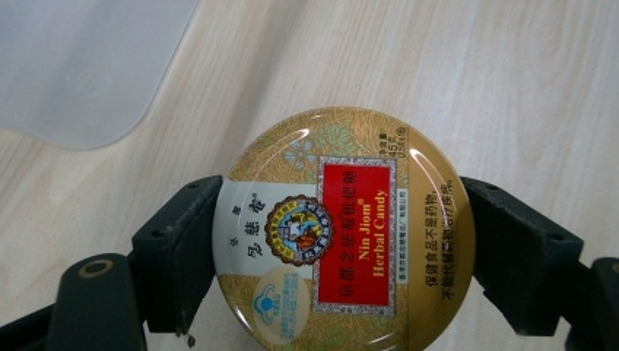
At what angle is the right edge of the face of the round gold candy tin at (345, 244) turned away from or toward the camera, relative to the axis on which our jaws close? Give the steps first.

Normal (right, down, forward): [-0.04, -0.09, -0.99]
Line between the fingertips: [1.00, 0.01, 0.00]
Result: 2 deg toward

